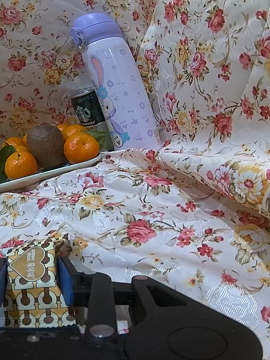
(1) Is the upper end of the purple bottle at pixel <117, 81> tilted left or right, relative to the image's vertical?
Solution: Left.
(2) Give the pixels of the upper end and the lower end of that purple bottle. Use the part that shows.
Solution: <89, 13> and <137, 152>
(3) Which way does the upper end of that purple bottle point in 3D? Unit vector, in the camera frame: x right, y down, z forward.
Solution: x=-0.18, y=-0.94, z=-0.30
